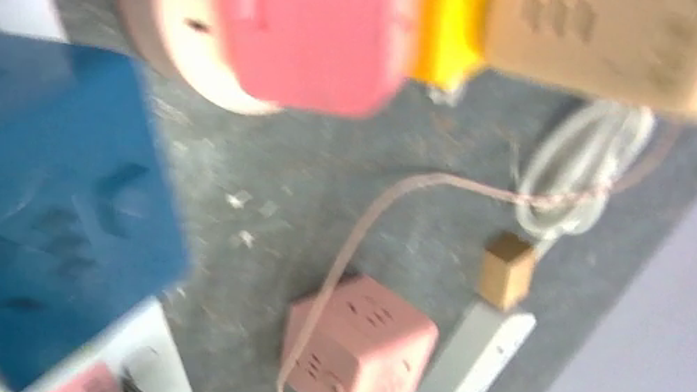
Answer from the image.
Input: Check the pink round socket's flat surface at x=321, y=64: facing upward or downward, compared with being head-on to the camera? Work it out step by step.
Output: Normal (right, down, forward): (-0.47, 0.56, -0.68)
Result: down
